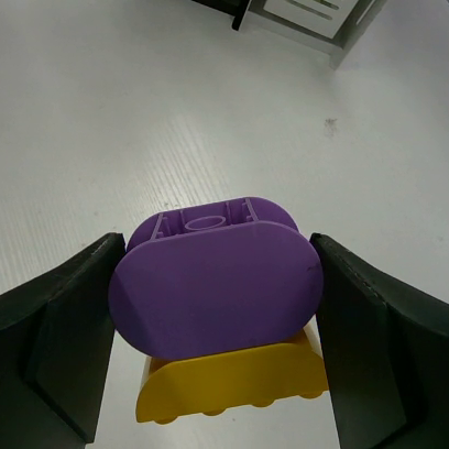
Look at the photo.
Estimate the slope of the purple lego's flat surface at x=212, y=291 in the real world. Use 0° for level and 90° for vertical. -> 40°.
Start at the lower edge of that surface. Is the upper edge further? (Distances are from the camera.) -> No.
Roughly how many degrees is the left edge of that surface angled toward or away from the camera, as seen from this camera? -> Toward by 2°.
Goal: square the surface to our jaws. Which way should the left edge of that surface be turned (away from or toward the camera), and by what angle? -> Turn it away from the camera by 3°.
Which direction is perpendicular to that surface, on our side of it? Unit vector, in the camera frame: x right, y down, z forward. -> [0.06, 0.32, -0.95]
